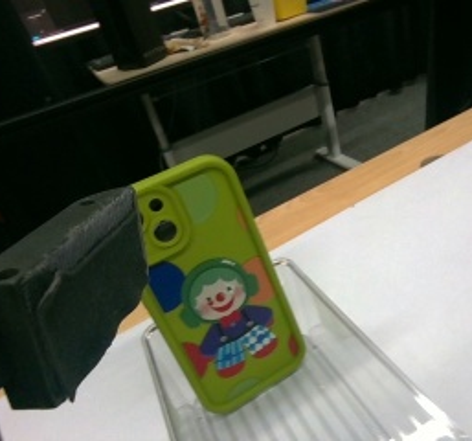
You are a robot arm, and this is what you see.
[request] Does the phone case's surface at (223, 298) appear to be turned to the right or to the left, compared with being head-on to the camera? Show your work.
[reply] Normal (right, down, forward): (0.26, 0.19, -0.95)
Result: Right
